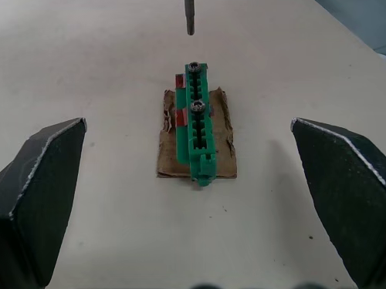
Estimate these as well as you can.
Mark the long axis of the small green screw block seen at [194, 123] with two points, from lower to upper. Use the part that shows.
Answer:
[201, 186] and [188, 62]
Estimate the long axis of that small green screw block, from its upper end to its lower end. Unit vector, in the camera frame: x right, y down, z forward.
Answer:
(0.07, 0.82, -0.57)
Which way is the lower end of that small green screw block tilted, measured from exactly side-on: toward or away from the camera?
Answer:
Toward
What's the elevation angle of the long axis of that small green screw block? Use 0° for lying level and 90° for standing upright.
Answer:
0°
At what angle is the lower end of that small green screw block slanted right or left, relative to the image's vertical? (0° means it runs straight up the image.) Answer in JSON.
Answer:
{"direction": "right", "degrees": 6}
